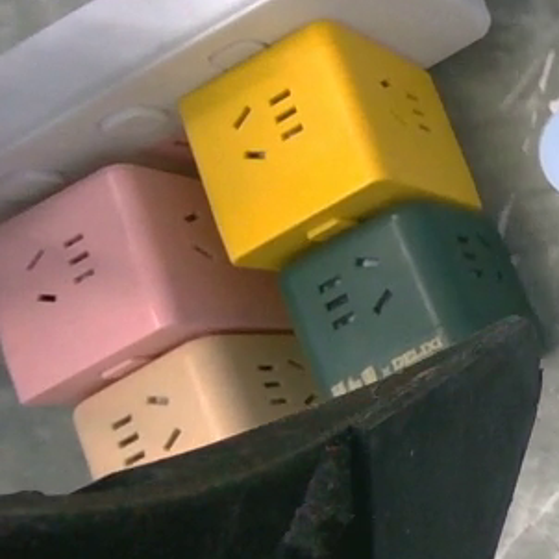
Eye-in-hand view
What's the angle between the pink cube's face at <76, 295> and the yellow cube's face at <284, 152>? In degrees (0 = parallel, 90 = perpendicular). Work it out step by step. Normal (right, down, forward): x=-0.61, y=-0.04, z=-0.79
Other normal: x=-0.66, y=-0.05, z=-0.75
Result: 4°
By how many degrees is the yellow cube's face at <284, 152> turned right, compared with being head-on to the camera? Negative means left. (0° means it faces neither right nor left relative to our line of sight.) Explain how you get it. Normal (right, down, forward): x=-0.66, y=-0.05, z=-0.75
Result: -42
